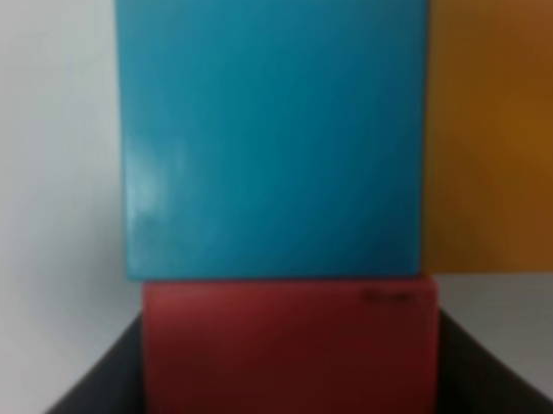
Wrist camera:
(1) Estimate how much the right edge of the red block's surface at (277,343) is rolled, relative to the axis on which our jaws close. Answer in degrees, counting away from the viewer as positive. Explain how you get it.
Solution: Normal (right, down, forward): [0.03, 0.22, -0.97]
Line between the fingertips: [1.00, -0.01, 0.03]
Result: 0
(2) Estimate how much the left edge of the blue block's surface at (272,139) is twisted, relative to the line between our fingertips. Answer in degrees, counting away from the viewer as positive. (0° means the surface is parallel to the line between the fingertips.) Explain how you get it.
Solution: Normal (right, down, forward): [0.08, 0.24, -0.97]
Line between the fingertips: [1.00, -0.01, 0.03]
Result: -2
